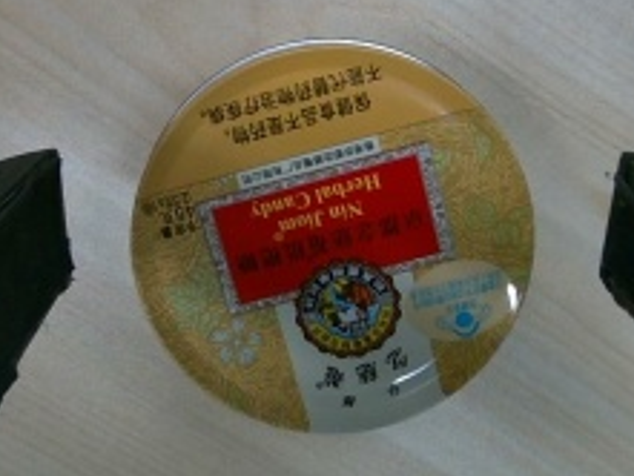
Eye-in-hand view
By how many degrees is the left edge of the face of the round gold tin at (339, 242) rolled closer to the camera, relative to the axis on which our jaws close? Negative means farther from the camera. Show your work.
Normal (right, down, forward): [0.06, 0.30, -0.95]
Line between the fingertips: [1.00, 0.00, 0.07]
Result: -1
